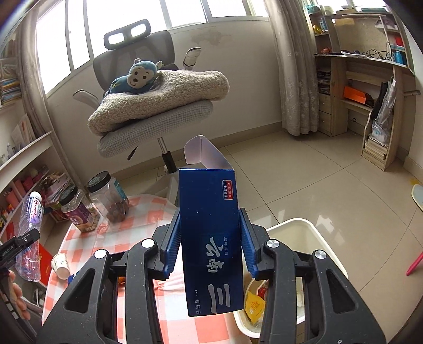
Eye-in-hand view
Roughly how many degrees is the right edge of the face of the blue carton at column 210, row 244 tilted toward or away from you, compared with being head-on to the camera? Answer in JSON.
{"direction": "away", "degrees": 8}

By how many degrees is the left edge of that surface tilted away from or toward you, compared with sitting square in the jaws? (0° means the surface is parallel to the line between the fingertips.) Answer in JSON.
{"direction": "toward", "degrees": 8}

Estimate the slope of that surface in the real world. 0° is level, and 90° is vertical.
42°

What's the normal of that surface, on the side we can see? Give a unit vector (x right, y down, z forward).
x=0.14, y=-0.33, z=-0.93

